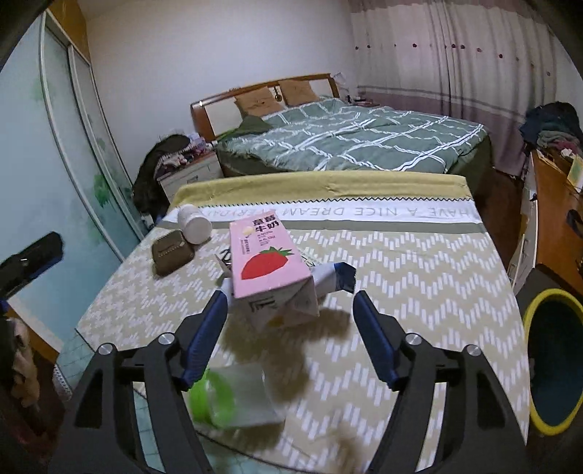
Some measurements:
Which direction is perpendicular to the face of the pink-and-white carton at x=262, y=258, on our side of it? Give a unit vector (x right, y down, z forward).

x=-0.19, y=-0.85, z=-0.50

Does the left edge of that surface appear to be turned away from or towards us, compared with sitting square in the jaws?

away from us

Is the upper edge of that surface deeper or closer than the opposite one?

deeper

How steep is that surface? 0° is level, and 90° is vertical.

9 degrees

